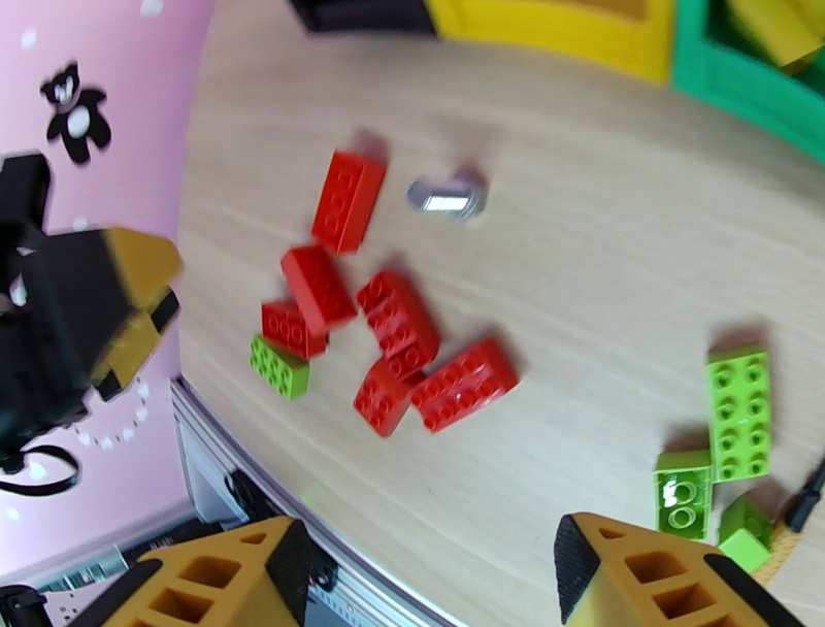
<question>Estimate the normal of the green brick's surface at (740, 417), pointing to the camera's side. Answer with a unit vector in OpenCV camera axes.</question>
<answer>x=-0.60, y=0.17, z=-0.78</answer>
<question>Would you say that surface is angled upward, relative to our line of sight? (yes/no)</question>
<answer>no</answer>
